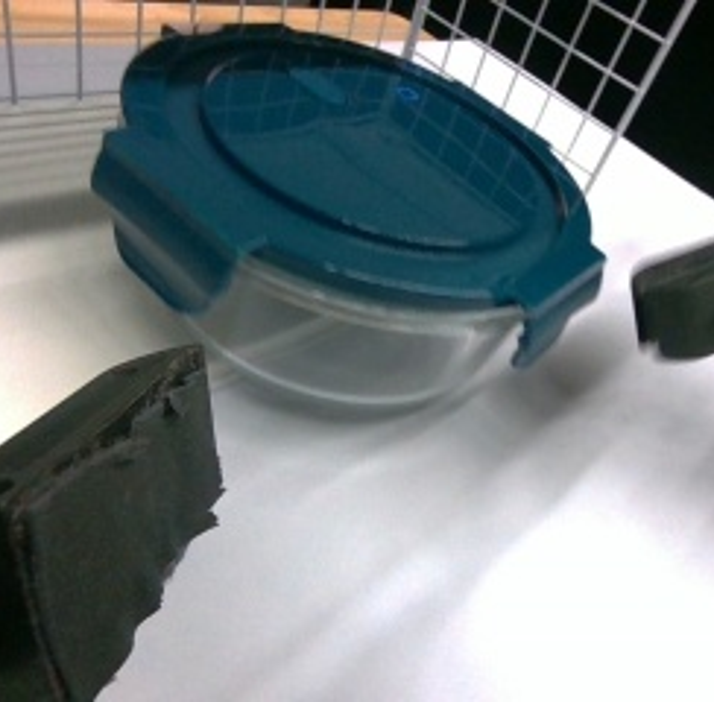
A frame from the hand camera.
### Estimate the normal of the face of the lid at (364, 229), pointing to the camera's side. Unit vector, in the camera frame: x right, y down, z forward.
[0.23, -0.65, -0.72]

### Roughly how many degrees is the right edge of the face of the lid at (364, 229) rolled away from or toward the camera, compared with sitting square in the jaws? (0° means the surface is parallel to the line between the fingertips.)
20 degrees away from the camera

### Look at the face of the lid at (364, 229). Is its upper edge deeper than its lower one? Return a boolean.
true

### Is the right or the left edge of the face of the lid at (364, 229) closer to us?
the left edge

